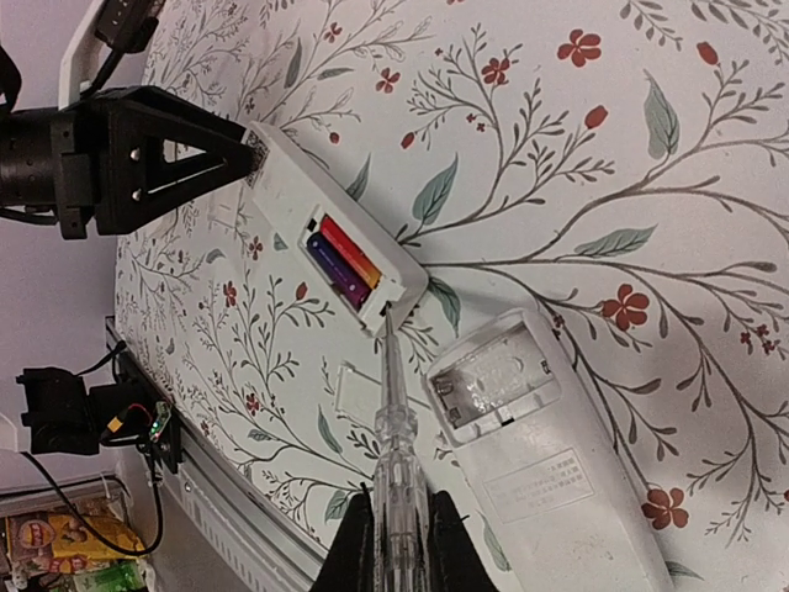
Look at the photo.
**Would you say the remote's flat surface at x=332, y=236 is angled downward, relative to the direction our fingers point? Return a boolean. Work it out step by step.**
Normal (right, down, forward): (-0.60, 0.04, -0.80)
Fingers: (0.00, -0.43, 0.90)
Result: false

